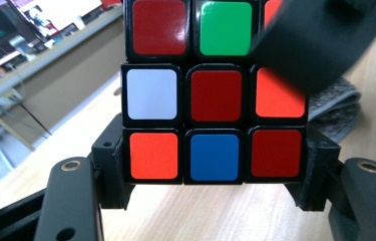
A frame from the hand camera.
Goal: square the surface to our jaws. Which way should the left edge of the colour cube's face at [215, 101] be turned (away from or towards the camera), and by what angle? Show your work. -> Normal (right, down, forward): [-0.02, 0.18, -0.98]
Line between the fingertips: [1.00, 0.00, 0.03]
Result: Turn it 3° towards the camera.
